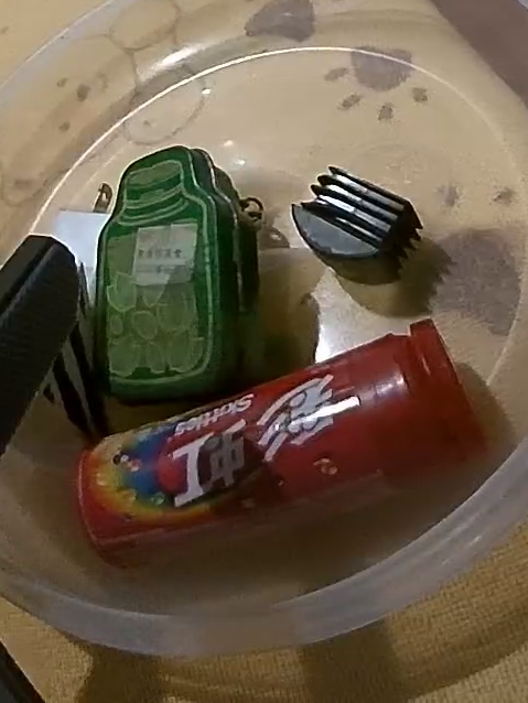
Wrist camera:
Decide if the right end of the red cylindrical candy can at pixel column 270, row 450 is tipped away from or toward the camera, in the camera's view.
Toward the camera
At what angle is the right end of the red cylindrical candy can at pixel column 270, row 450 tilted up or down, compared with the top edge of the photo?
Up by 19°
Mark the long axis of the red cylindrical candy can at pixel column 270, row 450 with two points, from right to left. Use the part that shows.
column 459, row 375 and column 76, row 505
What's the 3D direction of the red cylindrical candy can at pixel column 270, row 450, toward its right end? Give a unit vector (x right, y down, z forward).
(0.90, -0.37, -0.24)
